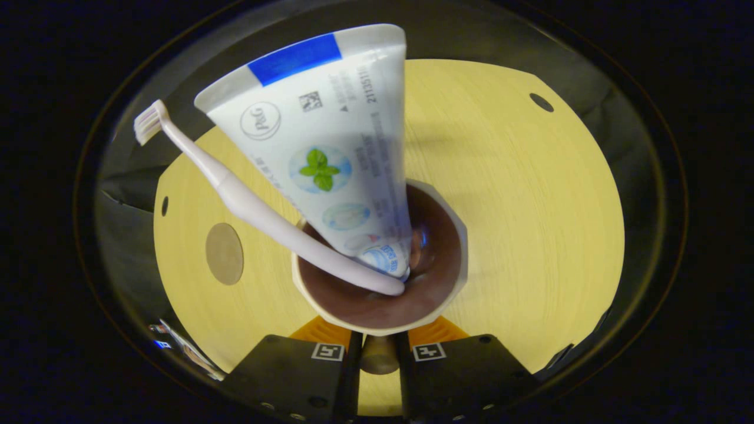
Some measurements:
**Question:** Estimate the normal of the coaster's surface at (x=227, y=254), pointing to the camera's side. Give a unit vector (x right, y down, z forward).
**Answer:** [-0.10, -0.22, -0.97]

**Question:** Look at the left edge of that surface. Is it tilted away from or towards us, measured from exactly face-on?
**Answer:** Away from us

